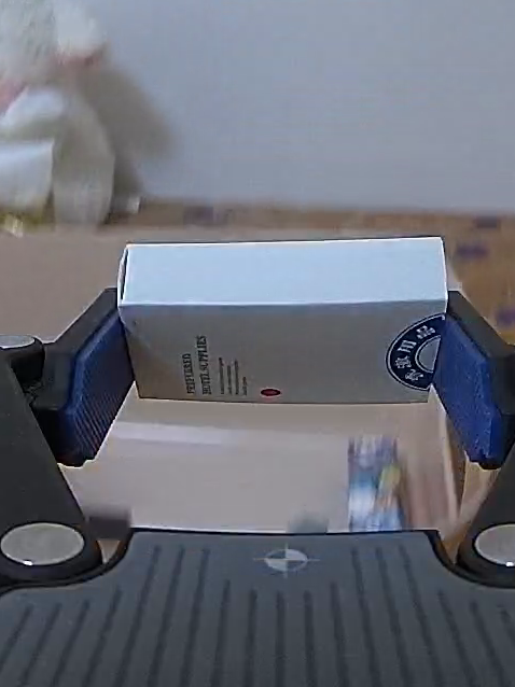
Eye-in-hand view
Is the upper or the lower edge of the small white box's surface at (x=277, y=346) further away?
Lower.
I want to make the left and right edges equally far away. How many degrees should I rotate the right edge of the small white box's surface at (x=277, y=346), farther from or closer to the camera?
0 degrees.
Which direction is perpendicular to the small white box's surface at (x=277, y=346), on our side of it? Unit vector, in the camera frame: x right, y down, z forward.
[-0.03, 0.62, -0.78]
